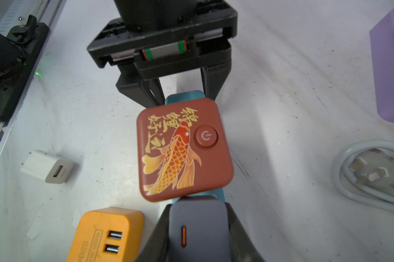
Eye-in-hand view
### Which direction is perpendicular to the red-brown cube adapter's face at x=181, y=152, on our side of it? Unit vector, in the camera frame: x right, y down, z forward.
[-0.03, -0.34, -0.94]

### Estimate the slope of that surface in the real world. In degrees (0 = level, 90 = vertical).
3°

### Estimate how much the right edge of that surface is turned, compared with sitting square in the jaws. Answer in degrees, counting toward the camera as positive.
1

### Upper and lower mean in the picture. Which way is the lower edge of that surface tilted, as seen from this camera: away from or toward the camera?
Toward

